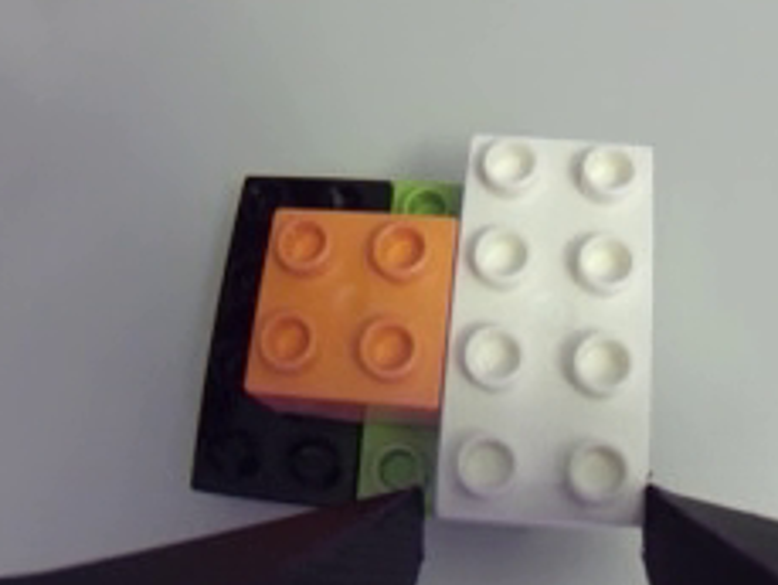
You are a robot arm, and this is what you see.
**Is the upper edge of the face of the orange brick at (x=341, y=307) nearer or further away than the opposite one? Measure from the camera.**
further away

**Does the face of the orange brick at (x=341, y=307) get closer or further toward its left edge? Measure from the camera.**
further

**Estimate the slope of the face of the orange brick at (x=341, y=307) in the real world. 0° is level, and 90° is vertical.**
0 degrees

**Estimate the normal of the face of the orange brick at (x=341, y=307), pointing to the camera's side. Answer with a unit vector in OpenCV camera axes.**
(-0.16, -0.32, -0.93)

